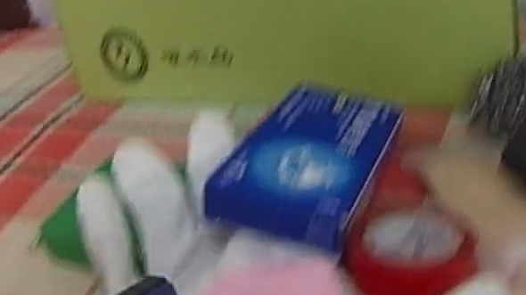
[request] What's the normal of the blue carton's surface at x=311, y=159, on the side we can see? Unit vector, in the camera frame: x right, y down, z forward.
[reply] x=0.06, y=-0.87, z=-0.49
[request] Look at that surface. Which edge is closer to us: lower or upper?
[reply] the lower edge
